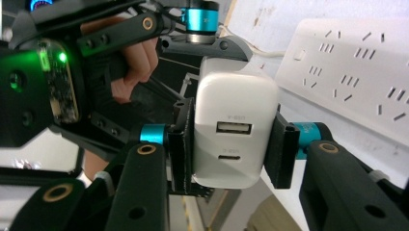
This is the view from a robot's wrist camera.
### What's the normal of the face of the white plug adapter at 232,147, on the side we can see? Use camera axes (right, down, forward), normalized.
x=-0.01, y=0.36, z=-0.93

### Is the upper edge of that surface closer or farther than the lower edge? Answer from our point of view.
closer

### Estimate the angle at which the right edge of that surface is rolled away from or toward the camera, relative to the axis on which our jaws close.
toward by 1 deg

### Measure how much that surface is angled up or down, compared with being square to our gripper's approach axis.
down by 3 deg

